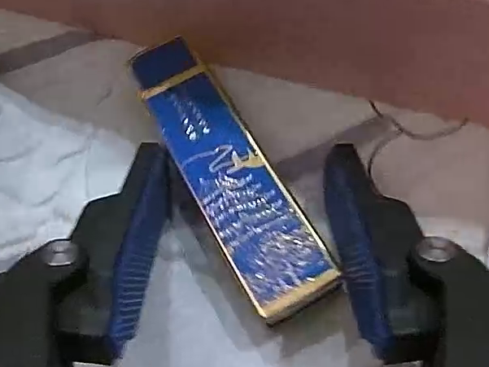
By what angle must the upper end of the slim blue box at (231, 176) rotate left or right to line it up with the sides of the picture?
Turn it 29 degrees right.
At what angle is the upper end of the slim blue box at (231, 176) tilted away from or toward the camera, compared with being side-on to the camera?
25 degrees away from the camera.
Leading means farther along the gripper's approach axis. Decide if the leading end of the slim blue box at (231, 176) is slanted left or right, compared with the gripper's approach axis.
Left.
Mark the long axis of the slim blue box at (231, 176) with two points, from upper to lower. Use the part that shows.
(159, 42) and (307, 307)
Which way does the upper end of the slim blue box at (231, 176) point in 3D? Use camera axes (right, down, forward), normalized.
x=-0.45, y=-0.81, z=0.37
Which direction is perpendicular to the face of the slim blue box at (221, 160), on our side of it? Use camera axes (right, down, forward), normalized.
x=-0.10, y=-0.38, z=-0.92
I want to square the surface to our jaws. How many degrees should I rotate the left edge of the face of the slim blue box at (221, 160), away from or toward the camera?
Turn it 6 degrees toward the camera.
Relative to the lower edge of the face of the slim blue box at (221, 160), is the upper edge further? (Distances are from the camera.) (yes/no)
Yes.
